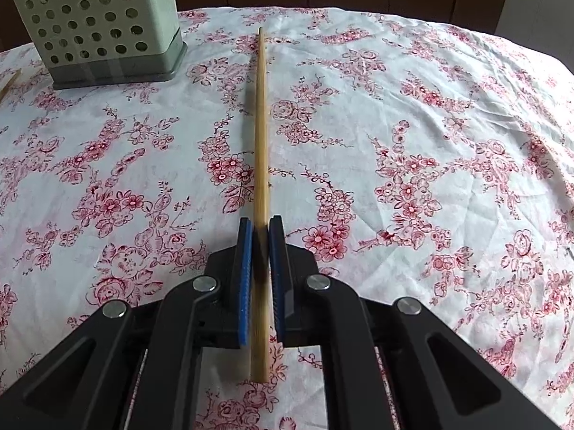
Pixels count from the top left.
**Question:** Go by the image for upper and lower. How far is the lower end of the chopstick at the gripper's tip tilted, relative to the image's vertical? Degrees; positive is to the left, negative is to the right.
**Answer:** 0

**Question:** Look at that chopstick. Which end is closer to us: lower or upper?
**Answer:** Lower

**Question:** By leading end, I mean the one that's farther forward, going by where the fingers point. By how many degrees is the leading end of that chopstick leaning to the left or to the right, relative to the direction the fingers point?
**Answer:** 0°

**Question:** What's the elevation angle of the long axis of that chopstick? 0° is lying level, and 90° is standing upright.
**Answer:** 1°

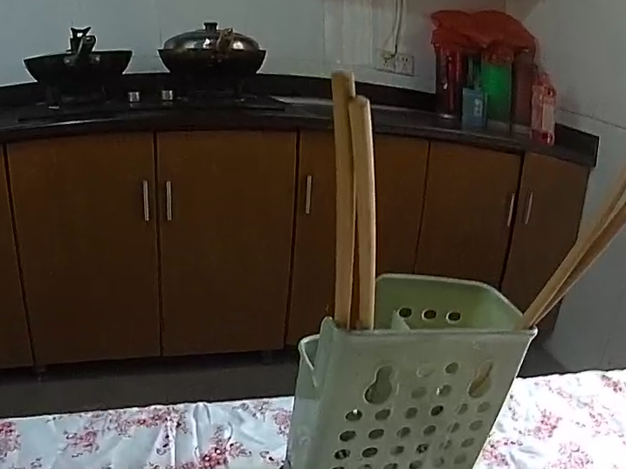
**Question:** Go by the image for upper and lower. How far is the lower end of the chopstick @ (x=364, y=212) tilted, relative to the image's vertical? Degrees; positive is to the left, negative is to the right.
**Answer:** -2

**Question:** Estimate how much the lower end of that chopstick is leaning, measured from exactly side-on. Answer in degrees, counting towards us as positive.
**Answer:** -43

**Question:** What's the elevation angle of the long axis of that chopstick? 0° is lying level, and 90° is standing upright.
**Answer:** 61°

